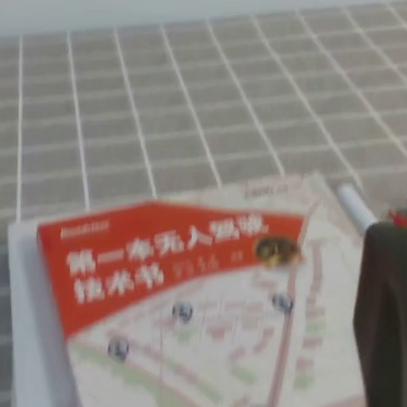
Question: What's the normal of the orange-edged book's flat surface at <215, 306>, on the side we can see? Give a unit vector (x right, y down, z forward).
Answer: [-0.01, -0.78, -0.63]

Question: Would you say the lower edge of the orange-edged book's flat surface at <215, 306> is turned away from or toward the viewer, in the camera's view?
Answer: toward the viewer

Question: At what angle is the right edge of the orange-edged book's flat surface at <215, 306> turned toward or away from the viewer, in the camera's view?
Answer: 0 degrees

